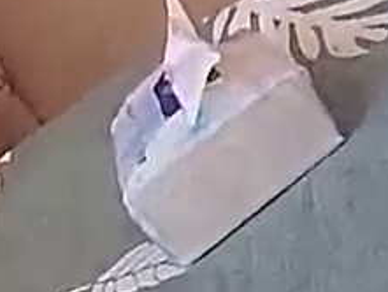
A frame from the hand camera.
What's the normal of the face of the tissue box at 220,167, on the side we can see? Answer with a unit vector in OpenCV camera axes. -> (0.08, 0.20, -0.98)
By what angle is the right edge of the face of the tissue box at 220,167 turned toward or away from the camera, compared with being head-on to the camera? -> 6° away from the camera
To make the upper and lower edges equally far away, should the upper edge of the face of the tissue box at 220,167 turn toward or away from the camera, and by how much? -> Turn it 13° away from the camera
